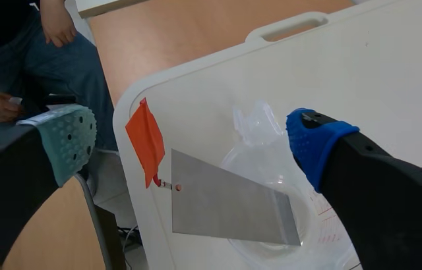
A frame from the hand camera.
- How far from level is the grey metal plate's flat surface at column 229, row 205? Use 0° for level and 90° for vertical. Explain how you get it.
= Normal (right, down, forward): (0.78, -0.39, -0.49)
Up: (-0.03, -0.41, -0.91)
Result: 54°.
